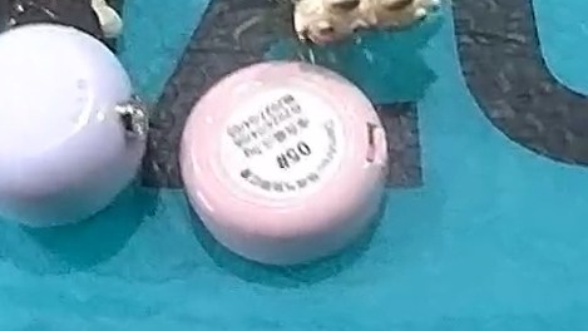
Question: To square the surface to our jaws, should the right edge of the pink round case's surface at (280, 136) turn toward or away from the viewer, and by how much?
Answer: turn it away from the viewer by 4°

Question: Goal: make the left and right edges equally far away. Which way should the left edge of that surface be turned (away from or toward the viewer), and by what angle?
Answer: turn it toward the viewer by 6°

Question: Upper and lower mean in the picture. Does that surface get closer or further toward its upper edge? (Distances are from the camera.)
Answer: further

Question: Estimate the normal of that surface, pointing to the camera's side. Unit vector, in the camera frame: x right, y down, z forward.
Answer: x=-0.08, y=-0.39, z=-0.92

